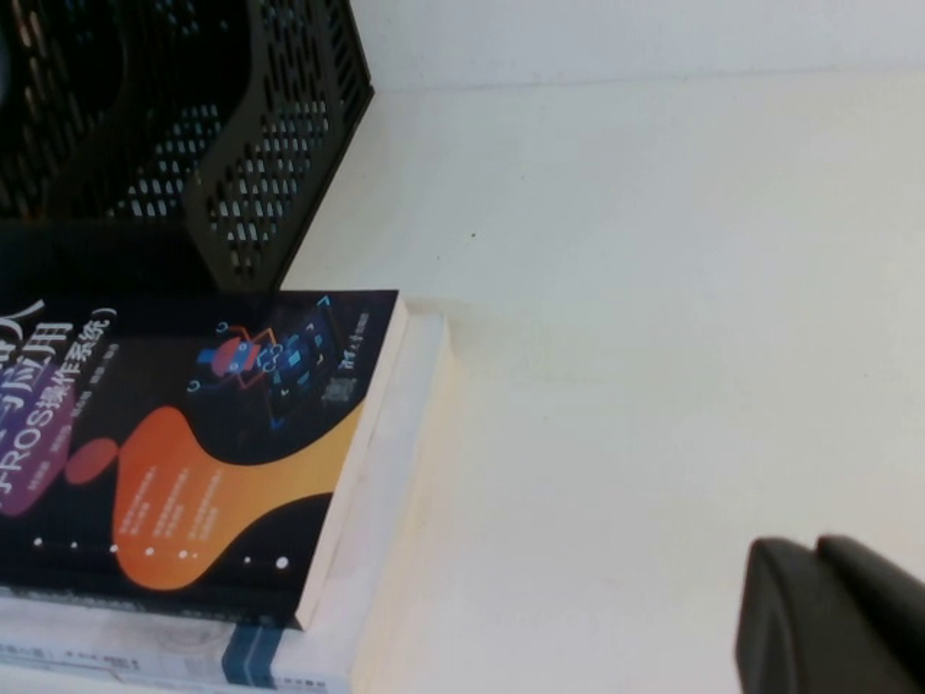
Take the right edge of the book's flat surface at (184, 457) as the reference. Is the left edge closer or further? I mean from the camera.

Further.

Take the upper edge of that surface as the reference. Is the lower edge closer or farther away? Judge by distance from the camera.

Closer.

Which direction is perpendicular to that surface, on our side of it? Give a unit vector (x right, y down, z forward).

[-0.15, -0.66, -0.74]

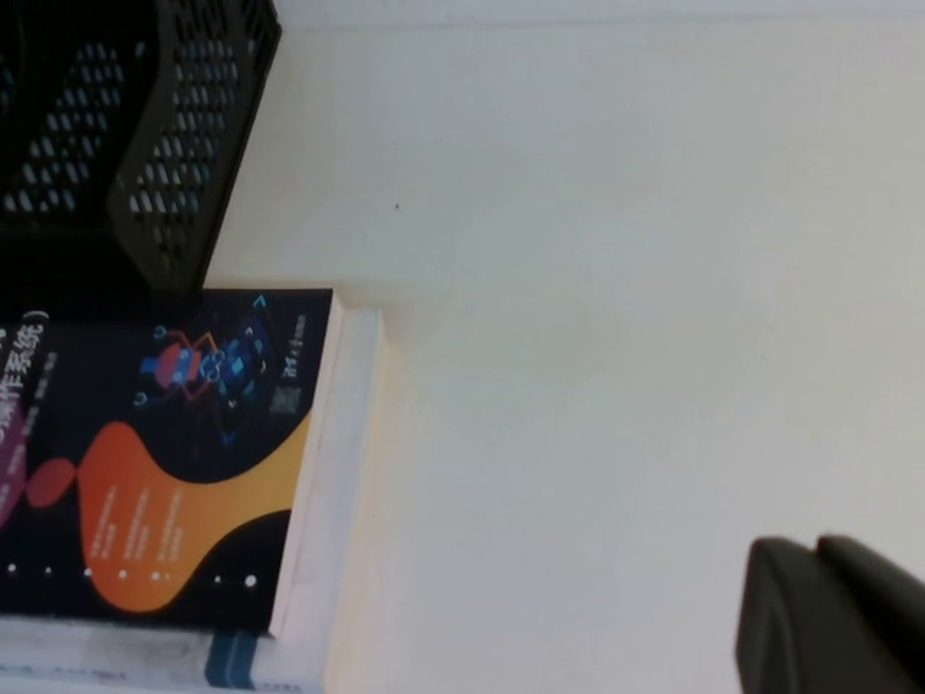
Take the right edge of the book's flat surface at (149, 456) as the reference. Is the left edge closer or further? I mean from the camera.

Further.

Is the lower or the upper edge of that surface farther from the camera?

The upper edge.

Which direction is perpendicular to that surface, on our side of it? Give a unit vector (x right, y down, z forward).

[-0.09, -0.51, -0.86]

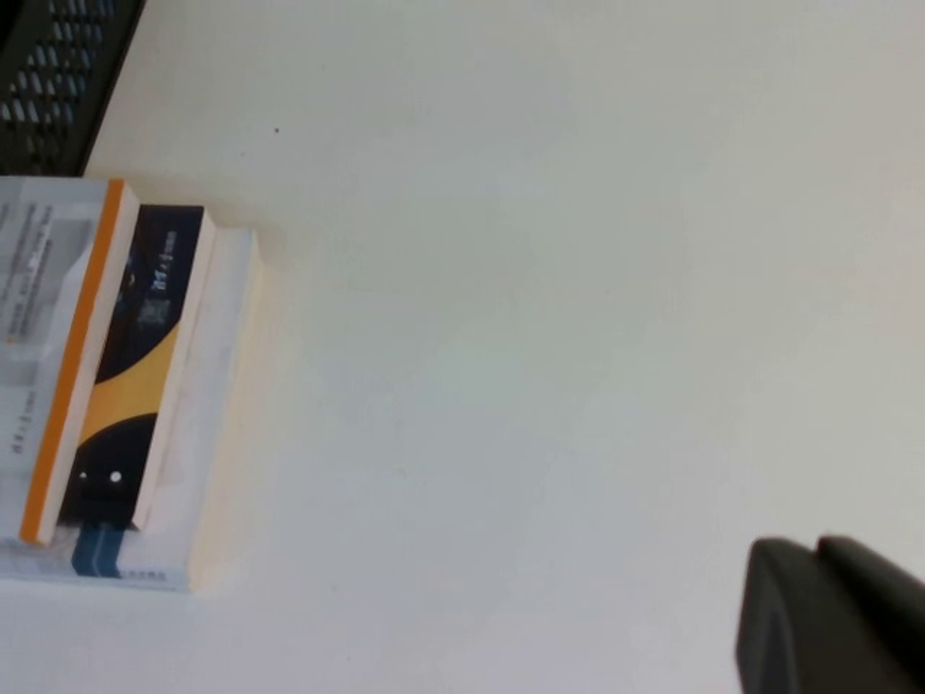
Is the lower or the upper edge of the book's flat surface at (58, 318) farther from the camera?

The upper edge.

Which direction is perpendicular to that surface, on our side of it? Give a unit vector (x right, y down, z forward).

[-0.01, -0.44, -0.90]

